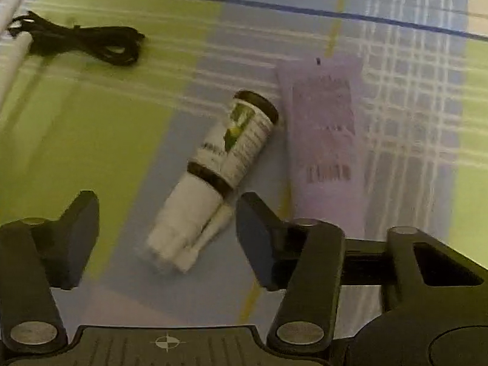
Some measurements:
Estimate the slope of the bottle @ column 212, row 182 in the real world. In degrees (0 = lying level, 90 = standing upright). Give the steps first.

Ends: upper column 262, row 96; lower column 160, row 266
Axis, lower to upper (right, down, forward): [0.50, -0.86, 0.09]
Up: [-0.16, -0.33, -0.93]
Result: 7°

